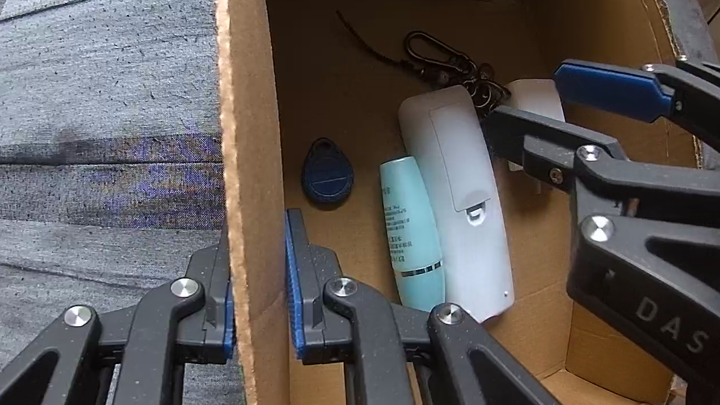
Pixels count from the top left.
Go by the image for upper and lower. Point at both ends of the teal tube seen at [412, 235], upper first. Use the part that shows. [395, 159] and [424, 312]
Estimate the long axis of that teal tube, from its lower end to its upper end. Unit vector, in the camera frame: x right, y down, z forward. (-0.22, -0.98, 0.02)
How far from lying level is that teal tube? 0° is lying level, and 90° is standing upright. 4 deg
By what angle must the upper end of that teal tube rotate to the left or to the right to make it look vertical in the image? turn it right by 11 deg
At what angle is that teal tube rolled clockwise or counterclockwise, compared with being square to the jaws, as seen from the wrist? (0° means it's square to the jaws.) CCW by 12 deg
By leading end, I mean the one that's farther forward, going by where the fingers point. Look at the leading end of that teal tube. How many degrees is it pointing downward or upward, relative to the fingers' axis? up by 58 deg
